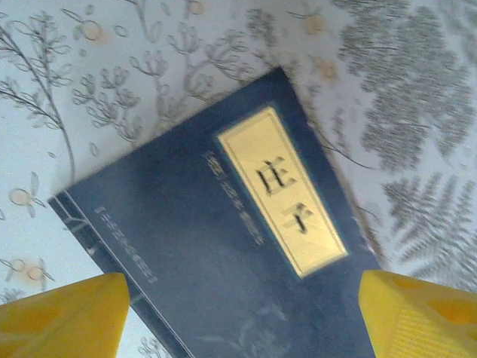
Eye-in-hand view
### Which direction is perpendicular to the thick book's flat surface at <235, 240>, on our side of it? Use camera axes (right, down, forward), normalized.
(0.09, 0.23, -0.97)

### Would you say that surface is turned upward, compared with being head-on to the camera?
no

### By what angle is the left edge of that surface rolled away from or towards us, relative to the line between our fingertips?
6° towards us

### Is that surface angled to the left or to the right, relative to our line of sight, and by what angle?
5° to the right

